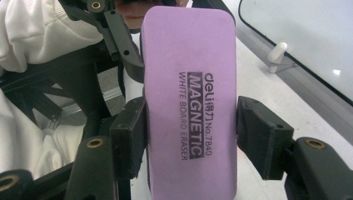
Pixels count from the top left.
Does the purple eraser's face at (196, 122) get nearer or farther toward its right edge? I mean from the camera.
farther
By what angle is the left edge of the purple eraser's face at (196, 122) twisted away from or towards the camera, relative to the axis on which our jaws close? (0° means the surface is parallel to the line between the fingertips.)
10 degrees towards
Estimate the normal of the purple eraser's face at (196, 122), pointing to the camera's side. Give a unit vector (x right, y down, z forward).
[0.18, 0.03, -0.98]
